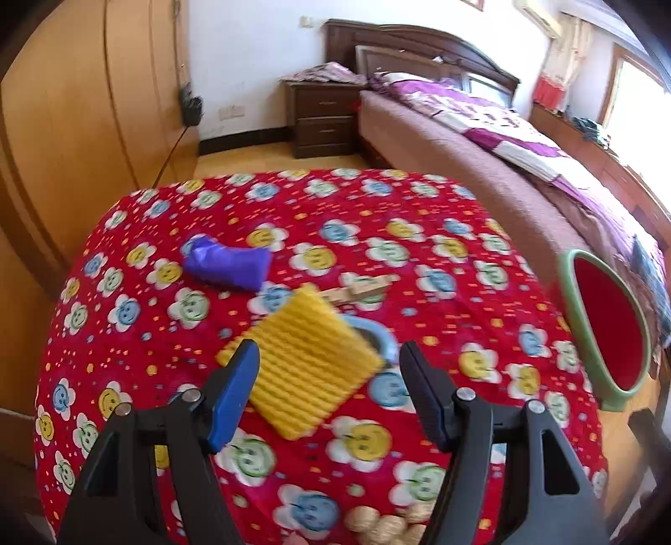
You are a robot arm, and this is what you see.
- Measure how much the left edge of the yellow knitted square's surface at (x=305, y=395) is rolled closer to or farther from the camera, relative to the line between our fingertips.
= 0°
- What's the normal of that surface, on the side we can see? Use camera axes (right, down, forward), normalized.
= x=0.03, y=-0.57, z=-0.82
